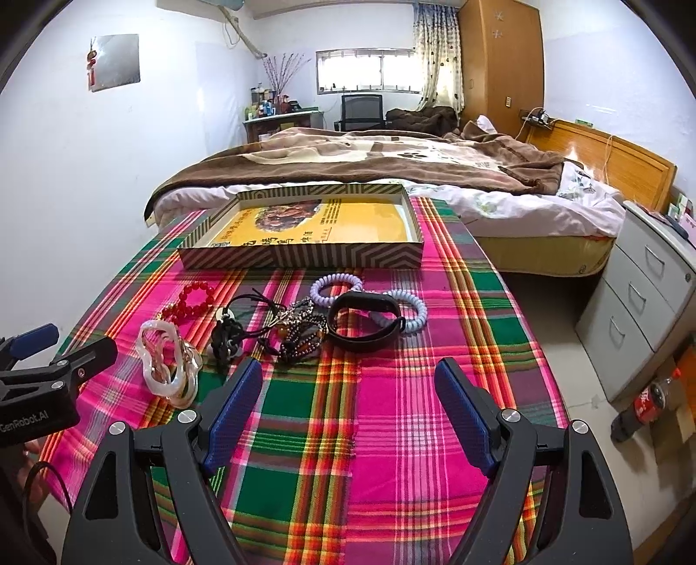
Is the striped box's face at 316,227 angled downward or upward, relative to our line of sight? upward
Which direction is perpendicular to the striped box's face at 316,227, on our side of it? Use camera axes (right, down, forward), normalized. (-0.04, -0.81, -0.59)
